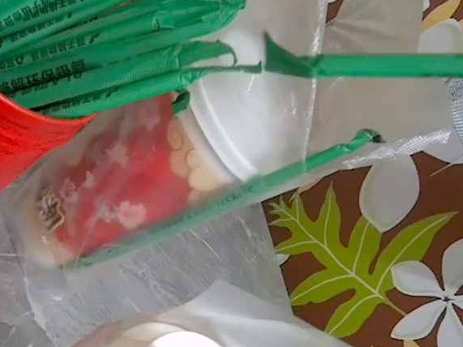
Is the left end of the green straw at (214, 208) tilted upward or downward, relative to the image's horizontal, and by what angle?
down by 23 degrees
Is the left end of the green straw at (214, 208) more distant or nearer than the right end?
more distant
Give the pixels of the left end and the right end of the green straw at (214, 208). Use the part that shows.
(67, 271) and (378, 137)
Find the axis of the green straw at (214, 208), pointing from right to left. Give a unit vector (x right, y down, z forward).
[-0.85, 0.35, 0.40]
